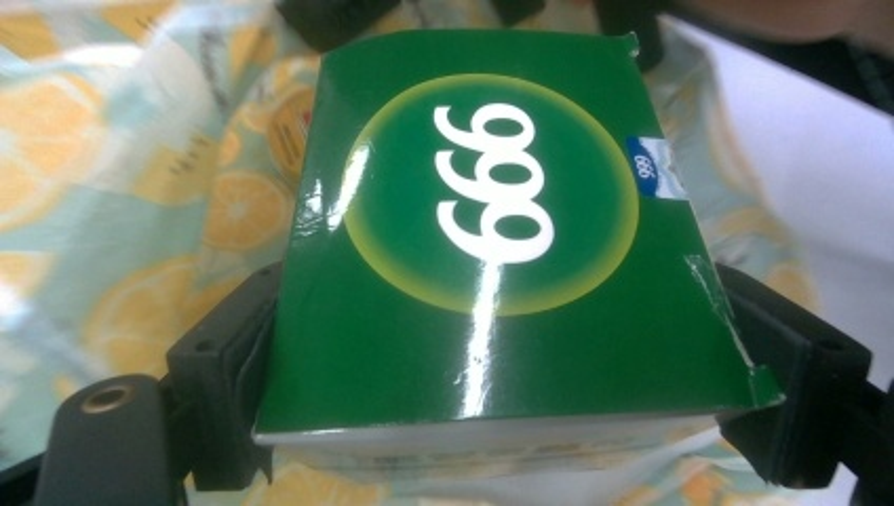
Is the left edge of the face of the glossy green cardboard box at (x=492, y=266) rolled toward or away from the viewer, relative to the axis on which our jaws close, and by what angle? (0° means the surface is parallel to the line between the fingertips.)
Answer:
0°
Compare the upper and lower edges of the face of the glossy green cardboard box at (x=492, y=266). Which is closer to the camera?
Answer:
lower
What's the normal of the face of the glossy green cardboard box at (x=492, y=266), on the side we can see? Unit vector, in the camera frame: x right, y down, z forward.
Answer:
x=0.00, y=-0.45, z=-0.89
